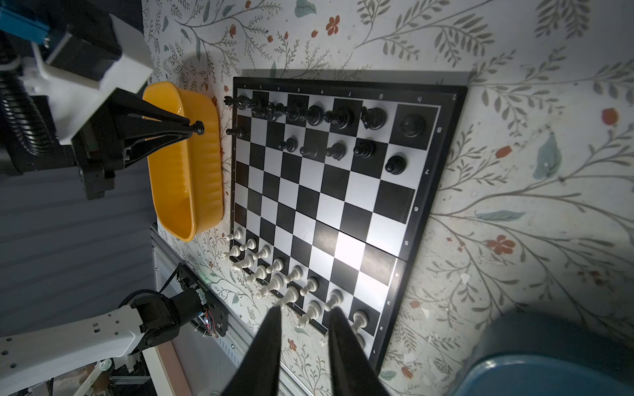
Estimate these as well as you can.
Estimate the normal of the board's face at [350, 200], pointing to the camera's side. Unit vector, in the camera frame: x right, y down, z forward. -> (-0.57, 0.19, -0.80)
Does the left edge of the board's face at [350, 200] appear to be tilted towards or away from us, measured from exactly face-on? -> Away.
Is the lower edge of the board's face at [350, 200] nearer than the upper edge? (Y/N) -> N
